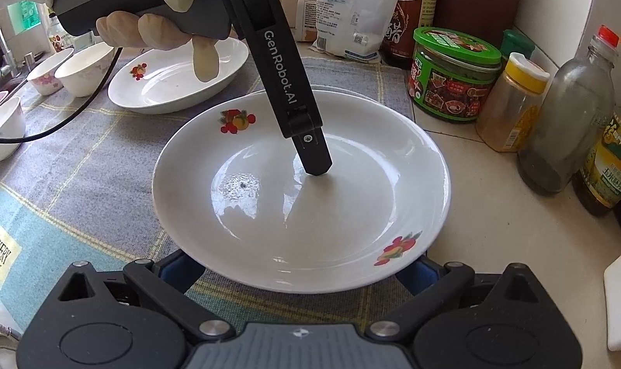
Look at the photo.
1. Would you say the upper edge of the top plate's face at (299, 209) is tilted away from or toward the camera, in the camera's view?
away from the camera
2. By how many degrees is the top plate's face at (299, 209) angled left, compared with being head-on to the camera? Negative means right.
3
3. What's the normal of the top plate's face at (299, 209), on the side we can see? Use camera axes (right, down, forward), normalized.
[-0.01, -0.68, -0.73]
